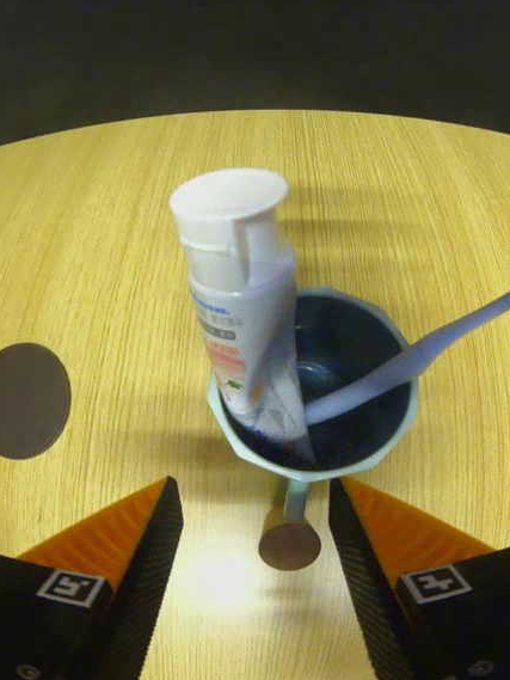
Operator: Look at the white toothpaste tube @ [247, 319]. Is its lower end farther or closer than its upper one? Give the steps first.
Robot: Ends: lower [269, 468]; upper [225, 169]
Axis, upper to lower (right, down, forward): [0.09, 0.74, 0.67]
Result: farther
